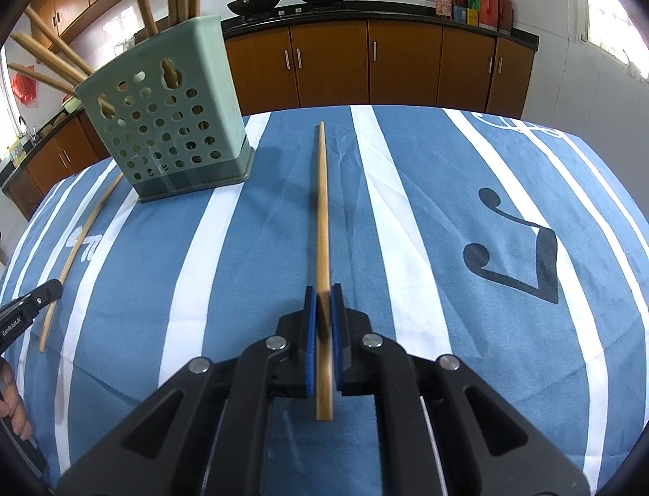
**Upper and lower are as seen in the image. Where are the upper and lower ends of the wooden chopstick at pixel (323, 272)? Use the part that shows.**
(322, 122) and (324, 420)

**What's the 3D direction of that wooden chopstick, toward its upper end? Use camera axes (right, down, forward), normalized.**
[-0.01, -0.80, 0.60]

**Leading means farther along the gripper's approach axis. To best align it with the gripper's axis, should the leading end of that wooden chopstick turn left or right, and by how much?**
Turn it right by 1°

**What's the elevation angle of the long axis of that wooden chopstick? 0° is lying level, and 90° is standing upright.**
1°

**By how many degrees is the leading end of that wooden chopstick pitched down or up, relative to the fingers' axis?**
Up by 35°

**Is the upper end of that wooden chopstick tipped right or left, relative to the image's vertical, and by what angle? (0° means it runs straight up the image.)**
0°

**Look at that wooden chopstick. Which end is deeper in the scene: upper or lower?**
The upper end

